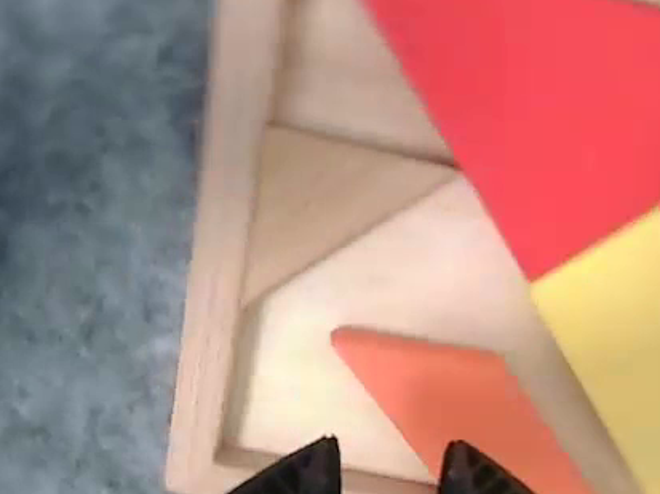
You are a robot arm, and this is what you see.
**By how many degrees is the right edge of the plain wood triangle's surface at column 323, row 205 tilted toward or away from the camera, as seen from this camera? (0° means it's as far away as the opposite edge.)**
Toward the camera by 2 deg.

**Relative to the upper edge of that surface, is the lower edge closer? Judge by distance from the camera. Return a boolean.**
False

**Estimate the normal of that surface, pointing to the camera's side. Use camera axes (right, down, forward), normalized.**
(-0.03, 0.25, -0.97)

